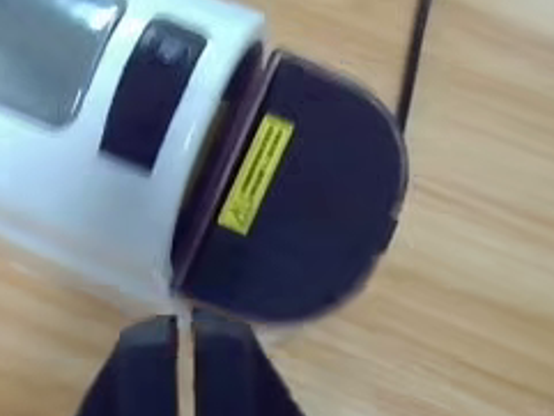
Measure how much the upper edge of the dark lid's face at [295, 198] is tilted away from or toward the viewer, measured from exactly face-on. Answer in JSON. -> {"direction": "away", "degrees": 16}
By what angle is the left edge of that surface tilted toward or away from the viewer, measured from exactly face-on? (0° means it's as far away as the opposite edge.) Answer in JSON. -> {"direction": "toward", "degrees": 5}
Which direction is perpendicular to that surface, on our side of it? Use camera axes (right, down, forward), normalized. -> [0.06, -0.27, -0.96]
